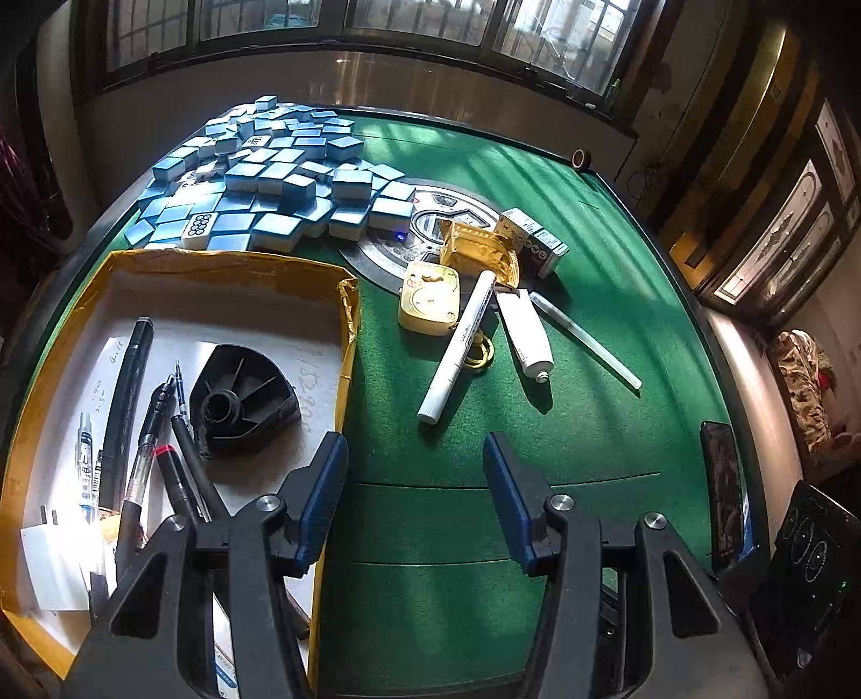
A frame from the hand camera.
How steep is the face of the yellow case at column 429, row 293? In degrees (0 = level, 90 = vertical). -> 2 degrees.
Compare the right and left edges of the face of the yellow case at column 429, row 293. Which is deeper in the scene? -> Right.
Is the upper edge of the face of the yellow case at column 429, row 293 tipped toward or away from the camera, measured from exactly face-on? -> Away.
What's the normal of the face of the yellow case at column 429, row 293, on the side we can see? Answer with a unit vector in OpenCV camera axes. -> x=0.23, y=-0.52, z=-0.82
